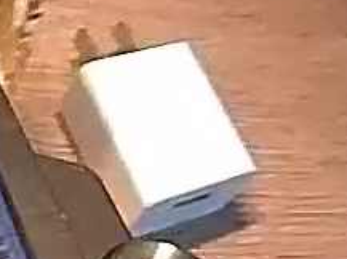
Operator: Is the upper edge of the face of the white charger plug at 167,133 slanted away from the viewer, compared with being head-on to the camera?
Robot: Yes.
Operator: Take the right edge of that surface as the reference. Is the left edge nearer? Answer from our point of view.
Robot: Yes.
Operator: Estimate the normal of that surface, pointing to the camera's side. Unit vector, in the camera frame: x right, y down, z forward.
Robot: x=0.39, y=-0.53, z=-0.76
